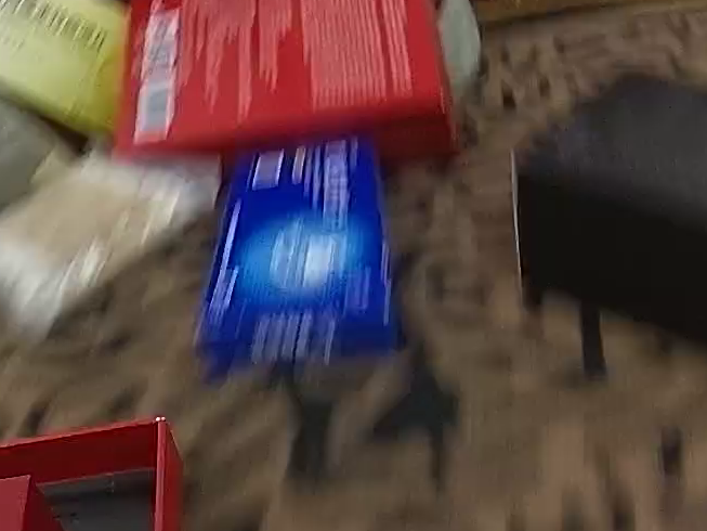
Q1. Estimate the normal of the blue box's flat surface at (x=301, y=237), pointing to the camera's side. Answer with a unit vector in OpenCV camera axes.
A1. (-0.16, -0.83, -0.54)

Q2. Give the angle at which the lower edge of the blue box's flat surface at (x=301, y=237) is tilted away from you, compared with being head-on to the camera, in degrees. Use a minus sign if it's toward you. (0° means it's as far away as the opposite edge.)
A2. -59

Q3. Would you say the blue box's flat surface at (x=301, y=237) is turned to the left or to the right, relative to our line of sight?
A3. Left.

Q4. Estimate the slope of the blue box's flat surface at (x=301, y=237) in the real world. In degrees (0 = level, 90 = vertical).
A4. 1 degree.

